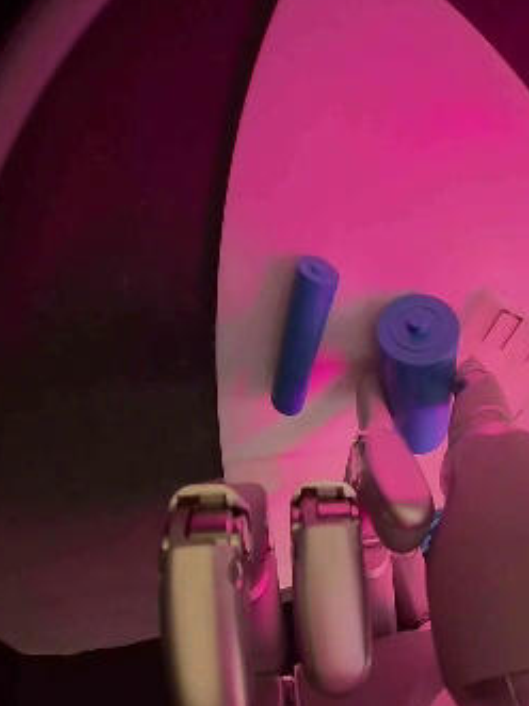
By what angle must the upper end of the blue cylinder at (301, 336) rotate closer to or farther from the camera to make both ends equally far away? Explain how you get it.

Ends: upper (322, 260); lower (284, 414)
Axis, lower to upper (right, down, forward): [0.13, -0.75, -0.64]
Result: Turn it 38° farther from the camera.

